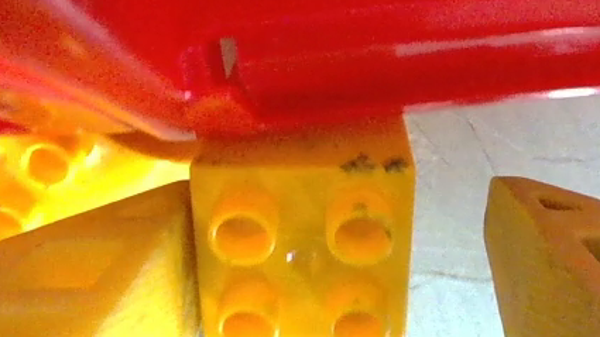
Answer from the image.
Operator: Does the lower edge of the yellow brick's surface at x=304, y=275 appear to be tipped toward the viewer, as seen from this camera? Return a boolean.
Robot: False
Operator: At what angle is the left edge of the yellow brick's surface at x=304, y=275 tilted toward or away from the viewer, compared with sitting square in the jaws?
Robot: Toward by 3 degrees
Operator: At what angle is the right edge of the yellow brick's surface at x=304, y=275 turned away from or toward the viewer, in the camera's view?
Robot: Toward by 1 degree
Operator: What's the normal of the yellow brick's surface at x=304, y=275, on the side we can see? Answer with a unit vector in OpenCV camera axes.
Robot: [-0.02, 0.50, -0.87]
